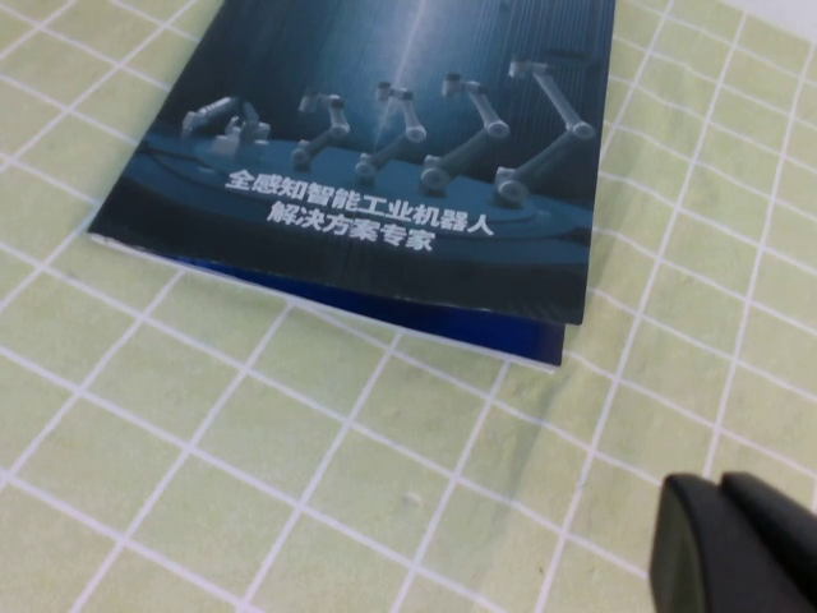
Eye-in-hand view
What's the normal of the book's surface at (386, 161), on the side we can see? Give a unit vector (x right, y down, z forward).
x=0.15, y=-0.56, z=-0.81
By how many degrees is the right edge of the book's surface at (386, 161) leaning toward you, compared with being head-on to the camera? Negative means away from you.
-10
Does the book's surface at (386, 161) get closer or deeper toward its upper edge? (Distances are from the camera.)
deeper
